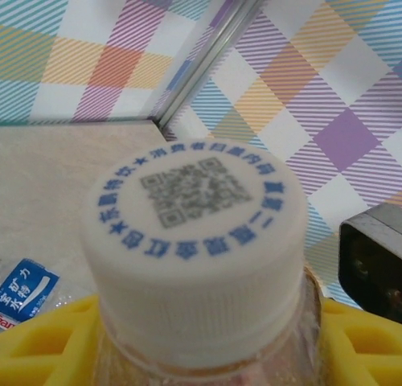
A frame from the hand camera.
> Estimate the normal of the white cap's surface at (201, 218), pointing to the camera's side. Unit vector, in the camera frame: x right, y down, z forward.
x=-0.08, y=-0.75, z=-0.66
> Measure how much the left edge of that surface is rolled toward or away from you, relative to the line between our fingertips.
Away by 4 degrees
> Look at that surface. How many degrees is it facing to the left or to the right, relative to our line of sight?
Left by 6 degrees
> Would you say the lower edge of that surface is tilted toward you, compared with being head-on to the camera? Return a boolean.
True
